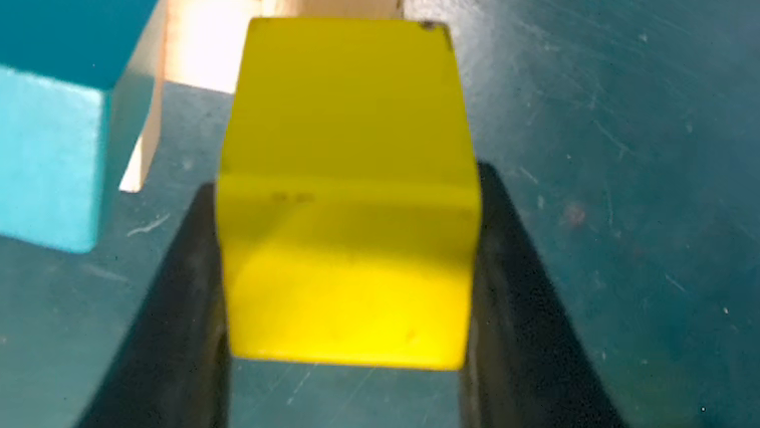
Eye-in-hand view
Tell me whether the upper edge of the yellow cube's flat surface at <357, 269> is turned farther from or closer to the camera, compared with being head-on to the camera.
Closer to the camera.
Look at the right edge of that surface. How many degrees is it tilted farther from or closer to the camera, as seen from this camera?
Farther from the camera by 1°.
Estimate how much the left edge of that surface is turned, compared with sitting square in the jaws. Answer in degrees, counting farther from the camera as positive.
2
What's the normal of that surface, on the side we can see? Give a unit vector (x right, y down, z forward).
(0.04, 0.70, -0.71)
